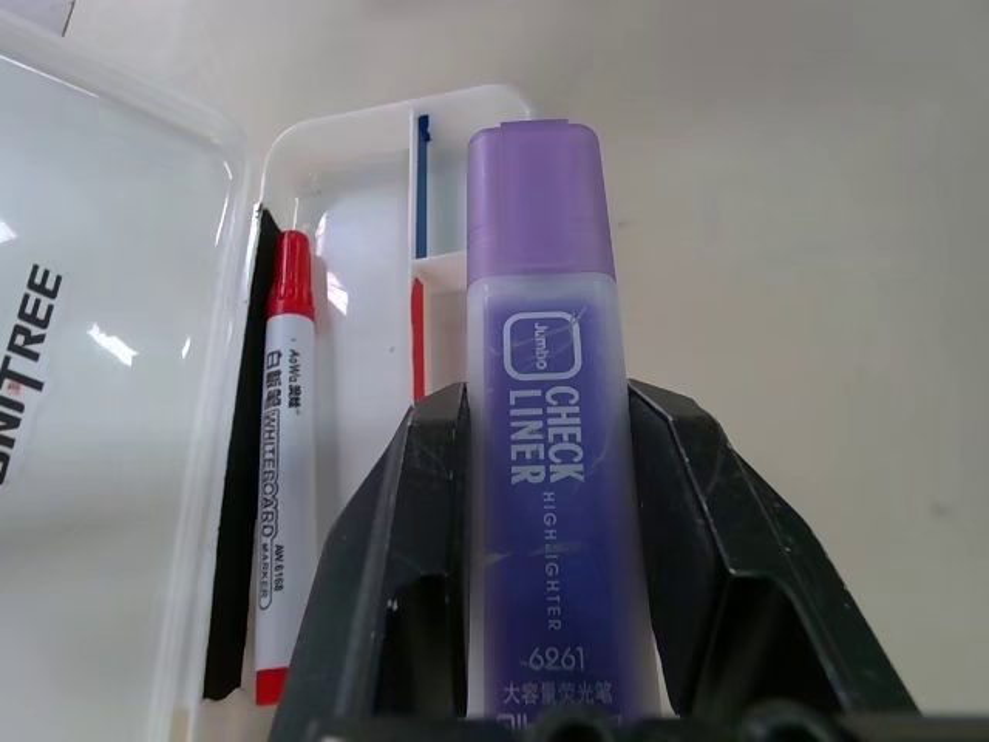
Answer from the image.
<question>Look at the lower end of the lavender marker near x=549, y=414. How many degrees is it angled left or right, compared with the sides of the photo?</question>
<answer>3° right</answer>
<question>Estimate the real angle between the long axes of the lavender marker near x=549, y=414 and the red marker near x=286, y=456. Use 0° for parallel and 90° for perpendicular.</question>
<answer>5°</answer>
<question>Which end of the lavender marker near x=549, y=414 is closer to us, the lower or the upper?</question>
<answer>the lower end</answer>
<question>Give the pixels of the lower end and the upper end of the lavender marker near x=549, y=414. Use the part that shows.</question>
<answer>x=564, y=727 and x=533, y=121</answer>
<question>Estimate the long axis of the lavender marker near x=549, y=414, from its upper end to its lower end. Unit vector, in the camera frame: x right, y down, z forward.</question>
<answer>[0.01, 0.92, -0.40]</answer>
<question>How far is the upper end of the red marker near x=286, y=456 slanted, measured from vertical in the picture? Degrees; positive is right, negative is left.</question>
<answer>2</answer>
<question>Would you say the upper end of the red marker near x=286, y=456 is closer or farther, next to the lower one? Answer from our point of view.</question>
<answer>farther</answer>
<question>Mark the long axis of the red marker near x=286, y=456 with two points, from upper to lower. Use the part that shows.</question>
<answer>x=294, y=230 and x=280, y=702</answer>
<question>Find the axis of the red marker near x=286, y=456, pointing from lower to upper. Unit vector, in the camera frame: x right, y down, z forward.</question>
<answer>[-0.11, -0.90, 0.41]</answer>
